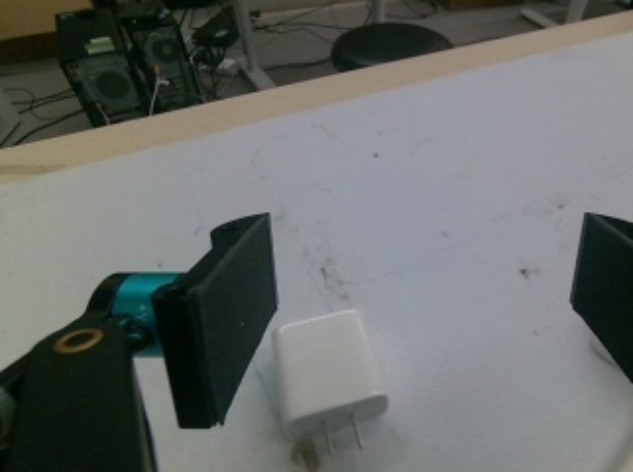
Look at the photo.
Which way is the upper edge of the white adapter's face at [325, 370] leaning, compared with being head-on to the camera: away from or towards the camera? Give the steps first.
Normal (right, down, forward): x=-0.12, y=-0.68, z=-0.73
Result: Away from the camera.
